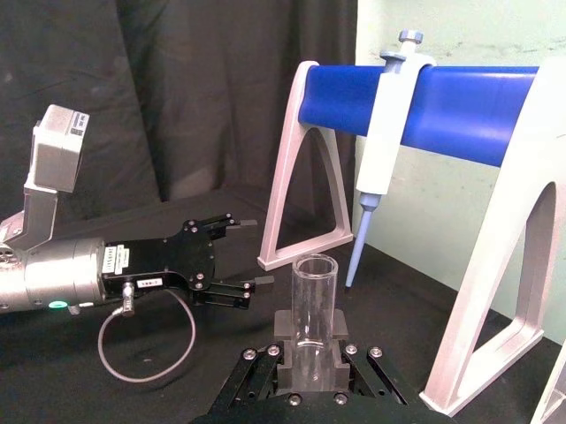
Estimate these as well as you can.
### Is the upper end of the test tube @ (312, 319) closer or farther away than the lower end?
Closer

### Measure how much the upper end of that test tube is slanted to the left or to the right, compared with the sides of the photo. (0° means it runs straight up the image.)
1 deg right

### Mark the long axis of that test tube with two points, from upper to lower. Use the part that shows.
(313, 253) and (311, 392)

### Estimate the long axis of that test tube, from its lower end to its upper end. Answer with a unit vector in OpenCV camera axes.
x=0.00, y=-0.98, z=-0.17

